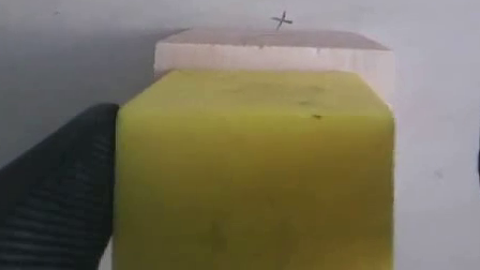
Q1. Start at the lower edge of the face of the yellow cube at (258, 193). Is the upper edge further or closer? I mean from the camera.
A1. closer

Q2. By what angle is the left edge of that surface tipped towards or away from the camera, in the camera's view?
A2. 0°

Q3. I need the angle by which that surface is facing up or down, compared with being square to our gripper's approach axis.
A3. up by 22°

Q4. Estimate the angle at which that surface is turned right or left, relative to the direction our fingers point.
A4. right by 3°

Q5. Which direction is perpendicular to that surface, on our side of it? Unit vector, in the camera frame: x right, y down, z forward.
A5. [-0.04, 0.24, -0.97]

